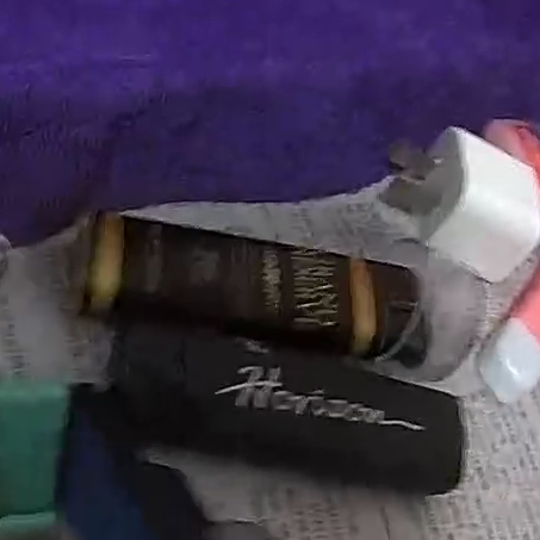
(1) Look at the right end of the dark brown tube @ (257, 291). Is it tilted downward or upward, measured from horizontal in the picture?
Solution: Down
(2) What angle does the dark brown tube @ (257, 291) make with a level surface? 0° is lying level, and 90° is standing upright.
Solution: 4°
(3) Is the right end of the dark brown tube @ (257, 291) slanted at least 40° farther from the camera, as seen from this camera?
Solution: No
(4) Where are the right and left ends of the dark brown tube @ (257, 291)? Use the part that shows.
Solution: (427, 325) and (83, 256)
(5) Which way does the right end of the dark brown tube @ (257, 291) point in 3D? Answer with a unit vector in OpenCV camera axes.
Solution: x=0.93, y=0.19, z=0.33
